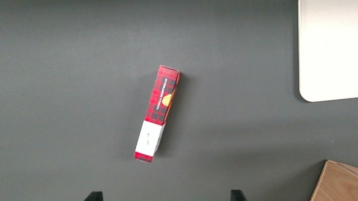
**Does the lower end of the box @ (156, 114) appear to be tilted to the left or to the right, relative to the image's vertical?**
to the left

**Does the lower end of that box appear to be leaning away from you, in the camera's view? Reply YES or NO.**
YES

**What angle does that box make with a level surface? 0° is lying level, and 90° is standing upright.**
0°

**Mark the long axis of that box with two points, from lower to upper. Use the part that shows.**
(143, 161) and (170, 68)

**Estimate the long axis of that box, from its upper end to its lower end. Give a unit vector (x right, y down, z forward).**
(-0.30, 0.95, 0.10)

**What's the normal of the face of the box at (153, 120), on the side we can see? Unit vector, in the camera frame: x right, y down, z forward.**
(-0.05, 0.08, -1.00)

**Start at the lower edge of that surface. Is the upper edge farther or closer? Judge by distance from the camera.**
closer

